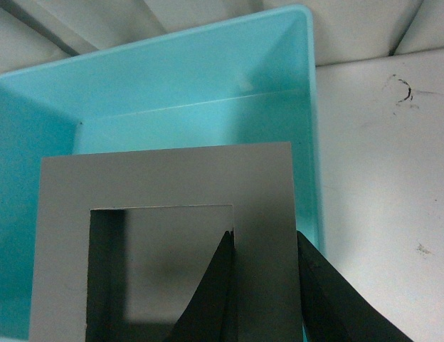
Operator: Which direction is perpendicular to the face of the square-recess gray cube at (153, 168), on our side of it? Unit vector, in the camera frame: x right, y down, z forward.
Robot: x=-0.13, y=-0.15, z=-0.98
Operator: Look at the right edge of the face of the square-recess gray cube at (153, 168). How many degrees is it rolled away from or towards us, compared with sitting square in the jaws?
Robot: 6° towards.
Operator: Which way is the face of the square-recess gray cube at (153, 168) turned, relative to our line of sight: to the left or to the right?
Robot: Left.
